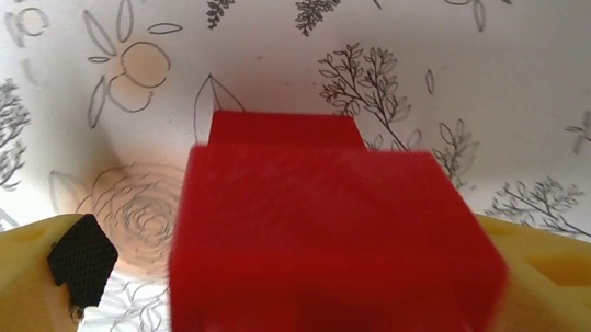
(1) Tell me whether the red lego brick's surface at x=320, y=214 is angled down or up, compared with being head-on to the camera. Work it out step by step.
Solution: Normal (right, down, forward): x=0.07, y=-0.75, z=-0.66
Result: up
